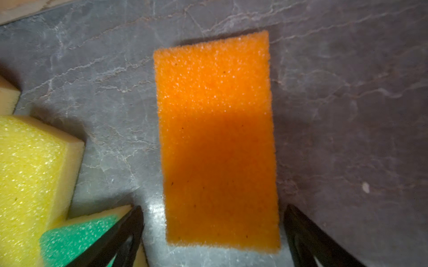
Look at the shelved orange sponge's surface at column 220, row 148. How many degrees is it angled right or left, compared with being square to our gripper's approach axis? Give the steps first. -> Normal (right, down, forward): x=-0.17, y=0.04, z=-0.99
Fingers: x=-0.03, y=-0.47, z=0.88
Result: left by 12°
